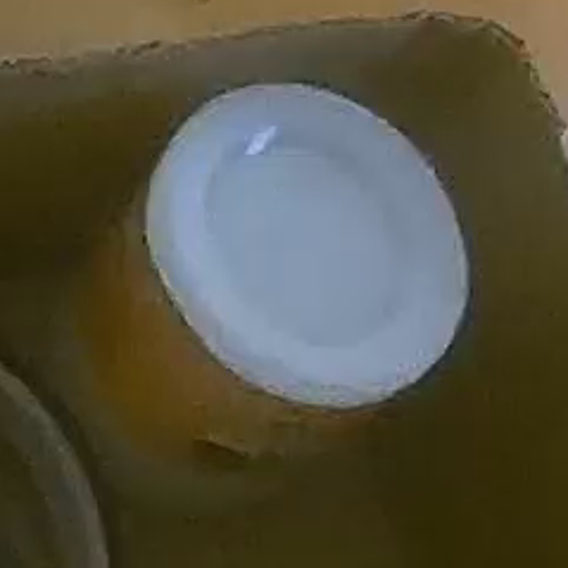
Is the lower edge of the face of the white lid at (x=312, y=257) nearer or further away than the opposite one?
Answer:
Nearer.
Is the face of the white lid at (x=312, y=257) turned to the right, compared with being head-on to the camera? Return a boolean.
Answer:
True
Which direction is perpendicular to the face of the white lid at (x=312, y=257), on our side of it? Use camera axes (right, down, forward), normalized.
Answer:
[0.40, -0.40, -0.83]
